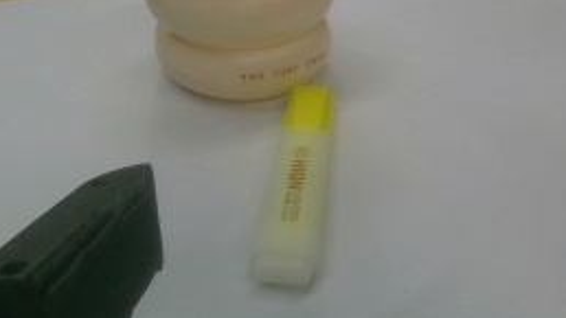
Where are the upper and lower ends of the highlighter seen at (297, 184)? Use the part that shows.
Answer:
(313, 84) and (279, 286)
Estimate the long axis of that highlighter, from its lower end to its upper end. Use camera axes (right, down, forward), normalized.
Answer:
x=0.14, y=-0.68, z=0.72
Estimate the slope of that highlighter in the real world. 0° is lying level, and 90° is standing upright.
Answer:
1 deg
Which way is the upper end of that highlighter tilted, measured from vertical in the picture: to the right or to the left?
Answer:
right
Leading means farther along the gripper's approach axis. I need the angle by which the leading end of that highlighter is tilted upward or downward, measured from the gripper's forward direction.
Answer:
25 deg up
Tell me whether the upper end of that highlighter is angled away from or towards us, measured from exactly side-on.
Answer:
away
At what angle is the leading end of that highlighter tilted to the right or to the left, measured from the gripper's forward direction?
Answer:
5 deg right
